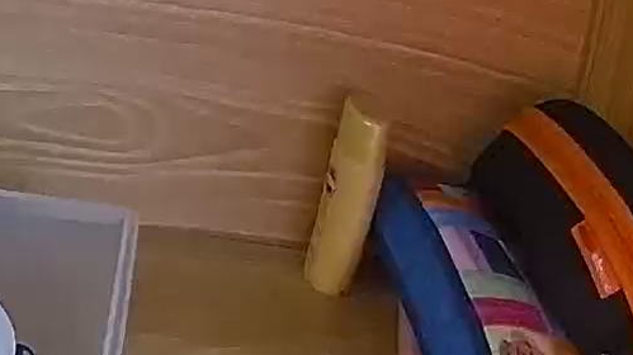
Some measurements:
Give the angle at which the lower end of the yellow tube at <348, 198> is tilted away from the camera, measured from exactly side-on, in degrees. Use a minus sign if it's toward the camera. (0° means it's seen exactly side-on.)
23
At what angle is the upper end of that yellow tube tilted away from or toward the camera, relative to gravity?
0 degrees.
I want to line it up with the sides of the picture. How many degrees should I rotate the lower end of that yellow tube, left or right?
Turn it 13 degrees right.
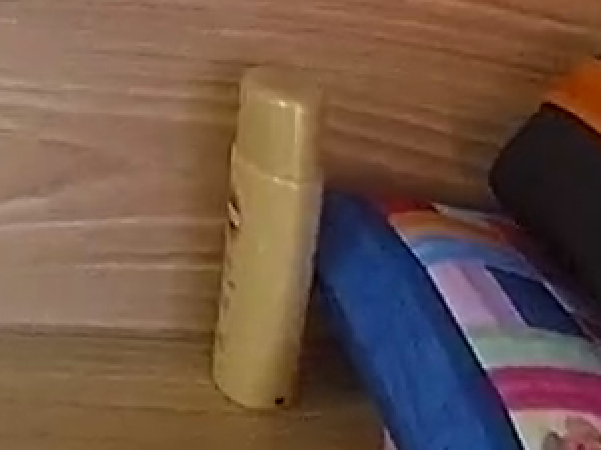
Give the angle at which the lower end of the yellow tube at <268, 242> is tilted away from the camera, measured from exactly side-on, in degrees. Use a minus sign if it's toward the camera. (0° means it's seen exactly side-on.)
20
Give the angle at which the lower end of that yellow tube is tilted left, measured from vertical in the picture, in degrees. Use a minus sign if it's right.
5
